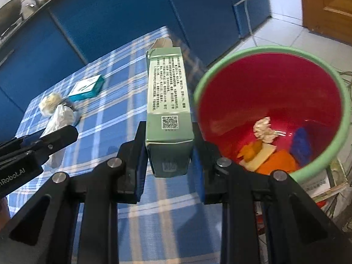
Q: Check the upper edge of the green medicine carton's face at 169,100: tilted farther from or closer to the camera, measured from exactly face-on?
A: Farther.
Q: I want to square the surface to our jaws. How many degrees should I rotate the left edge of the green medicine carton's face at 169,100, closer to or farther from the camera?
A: Turn it 1° farther from the camera.
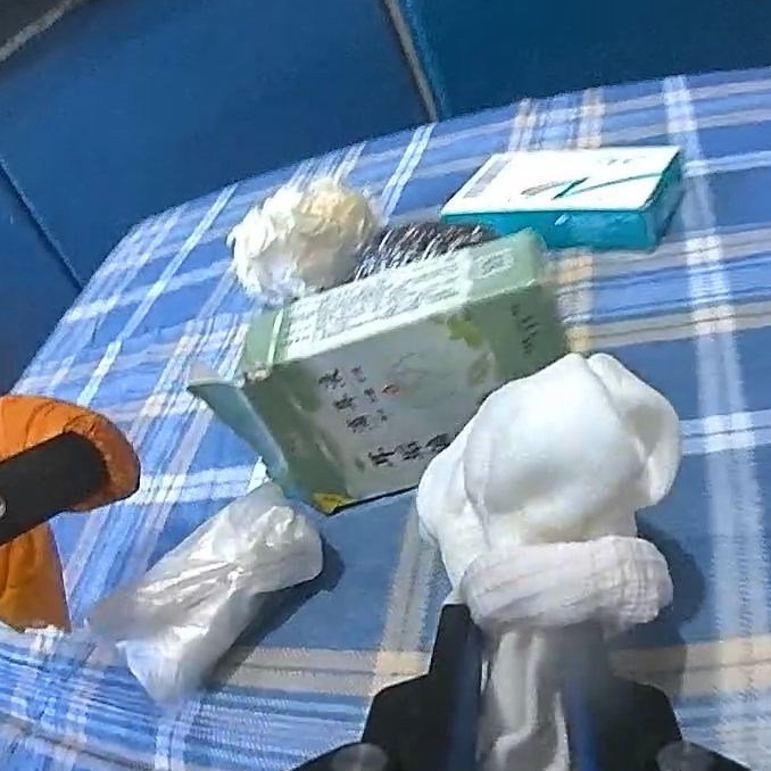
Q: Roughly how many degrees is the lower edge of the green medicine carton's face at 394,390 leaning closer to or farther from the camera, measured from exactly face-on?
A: 39° farther.
